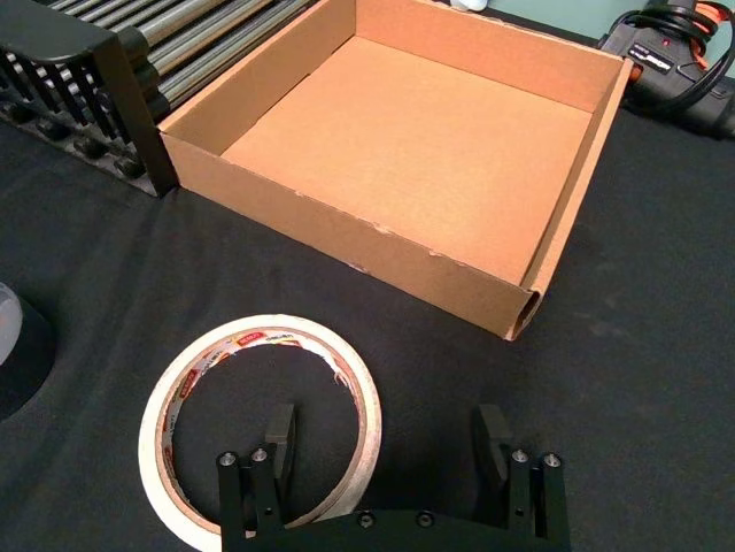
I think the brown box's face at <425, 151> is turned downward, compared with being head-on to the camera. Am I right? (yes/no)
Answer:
no
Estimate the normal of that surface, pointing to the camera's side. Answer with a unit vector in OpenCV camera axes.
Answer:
[0.02, -0.57, -0.82]
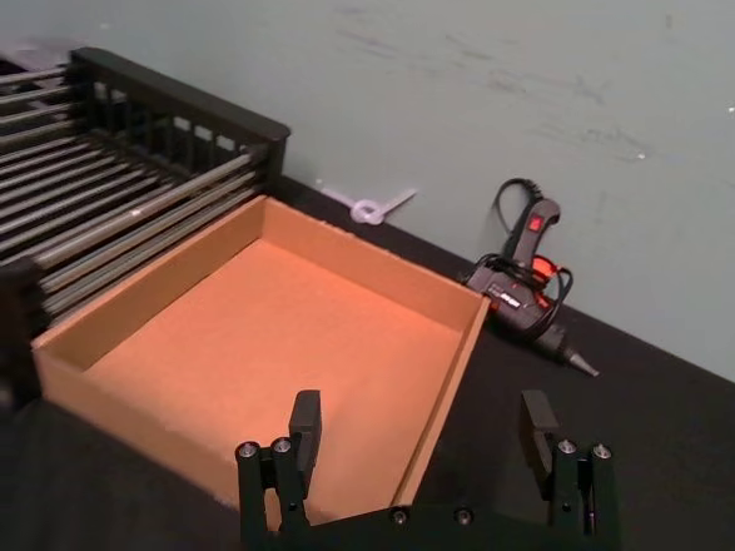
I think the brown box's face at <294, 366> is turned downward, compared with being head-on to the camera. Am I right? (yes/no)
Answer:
no
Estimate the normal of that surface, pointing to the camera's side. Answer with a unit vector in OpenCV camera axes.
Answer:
[0.21, -0.77, -0.60]
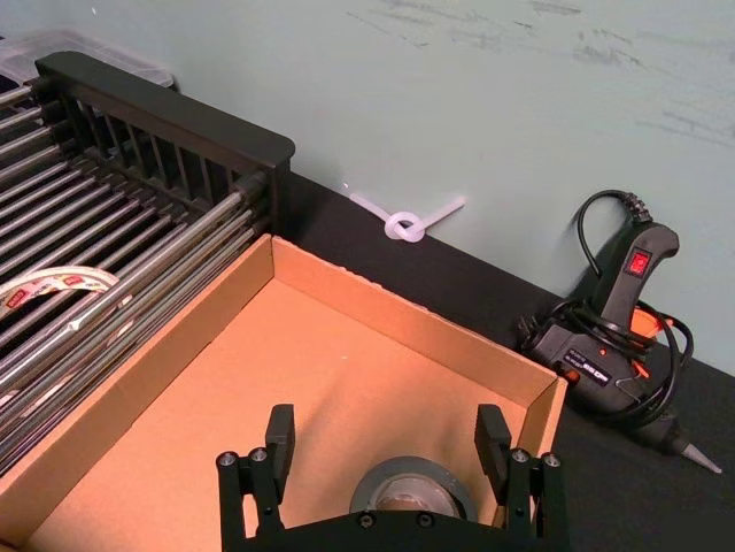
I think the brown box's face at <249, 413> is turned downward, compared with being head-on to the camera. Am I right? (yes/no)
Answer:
no
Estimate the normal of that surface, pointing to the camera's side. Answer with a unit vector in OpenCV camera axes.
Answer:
[0.09, -0.67, -0.74]
